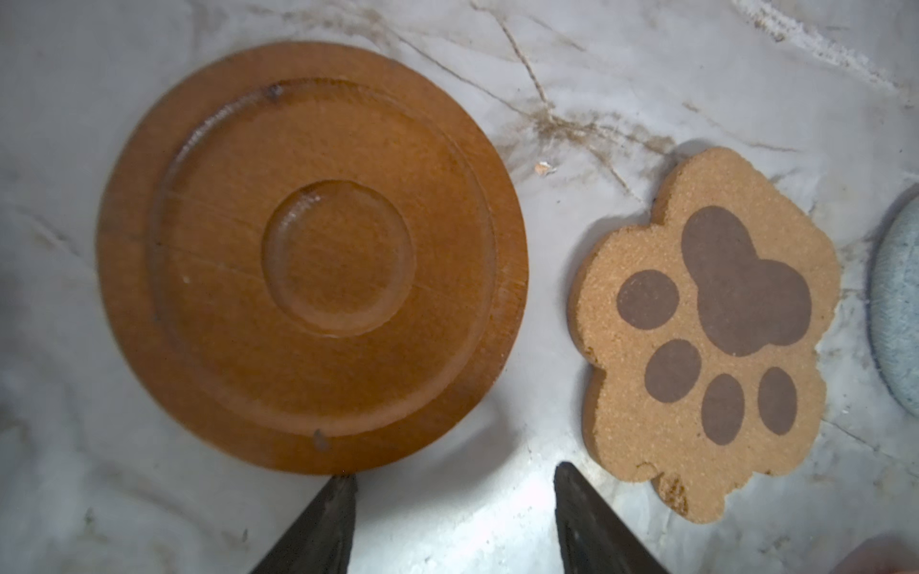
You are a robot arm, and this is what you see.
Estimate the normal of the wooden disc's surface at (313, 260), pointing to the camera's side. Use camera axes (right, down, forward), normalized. [0.25, 0.00, -0.97]
